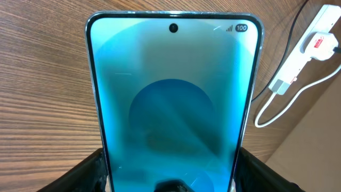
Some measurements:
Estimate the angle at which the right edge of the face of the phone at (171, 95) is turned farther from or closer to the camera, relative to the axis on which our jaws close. 1 deg farther
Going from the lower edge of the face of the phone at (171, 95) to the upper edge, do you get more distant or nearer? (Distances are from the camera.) nearer
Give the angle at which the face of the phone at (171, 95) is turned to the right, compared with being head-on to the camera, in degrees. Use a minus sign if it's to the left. 1
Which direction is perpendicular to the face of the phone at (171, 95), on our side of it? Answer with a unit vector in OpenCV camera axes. x=0.02, y=0.32, z=-0.95
